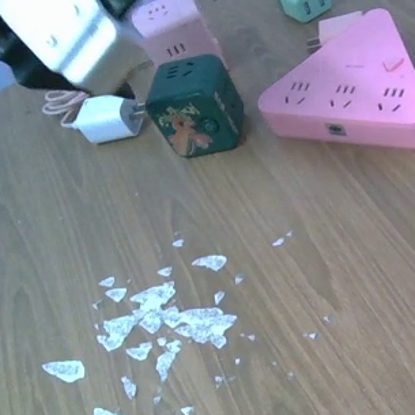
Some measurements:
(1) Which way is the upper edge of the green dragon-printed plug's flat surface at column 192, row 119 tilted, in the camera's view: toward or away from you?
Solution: toward
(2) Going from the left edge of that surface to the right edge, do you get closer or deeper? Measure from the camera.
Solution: closer
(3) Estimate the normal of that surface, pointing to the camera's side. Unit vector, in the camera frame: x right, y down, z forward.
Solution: x=-0.17, y=0.66, z=-0.74
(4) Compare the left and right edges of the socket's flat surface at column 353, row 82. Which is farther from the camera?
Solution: left
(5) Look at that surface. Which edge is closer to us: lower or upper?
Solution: lower
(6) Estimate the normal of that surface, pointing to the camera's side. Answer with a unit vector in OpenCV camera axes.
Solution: x=-0.54, y=-0.52, z=-0.67
